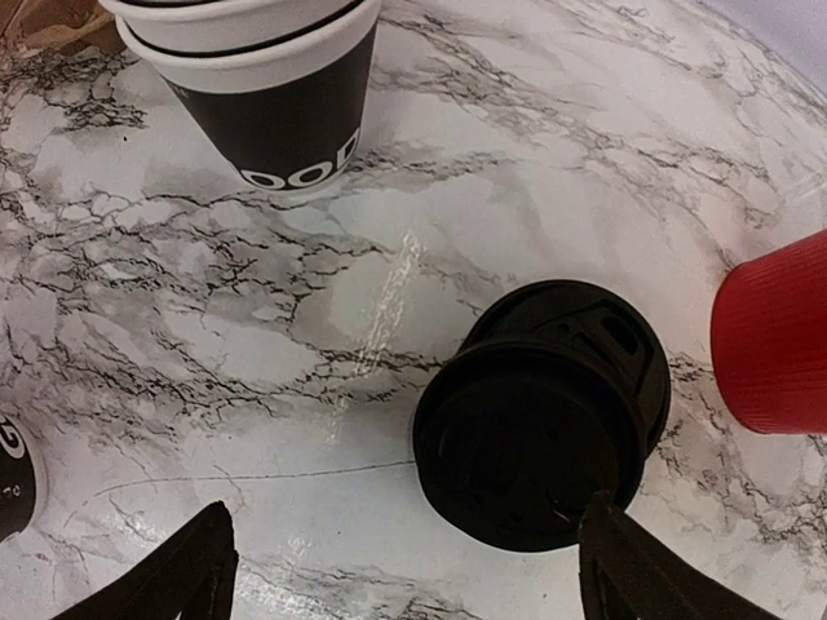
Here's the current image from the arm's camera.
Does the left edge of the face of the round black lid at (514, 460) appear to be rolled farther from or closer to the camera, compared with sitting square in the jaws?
farther from the camera
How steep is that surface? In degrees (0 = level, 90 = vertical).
35°
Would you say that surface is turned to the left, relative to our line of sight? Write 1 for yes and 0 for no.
1
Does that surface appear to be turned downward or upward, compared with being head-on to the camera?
downward
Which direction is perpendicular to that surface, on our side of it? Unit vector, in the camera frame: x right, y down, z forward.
x=-0.37, y=0.17, z=-0.91
